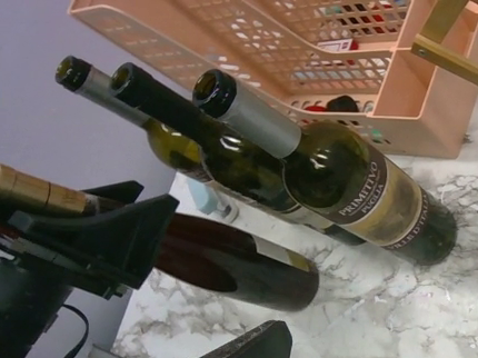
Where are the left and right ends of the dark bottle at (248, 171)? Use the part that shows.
(119, 68) and (352, 254)
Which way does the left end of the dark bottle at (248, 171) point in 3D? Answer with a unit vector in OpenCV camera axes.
(-0.69, -0.55, -0.47)
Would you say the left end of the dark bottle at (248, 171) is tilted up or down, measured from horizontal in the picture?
Up.
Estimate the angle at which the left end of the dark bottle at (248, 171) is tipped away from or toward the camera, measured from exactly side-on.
30° toward.
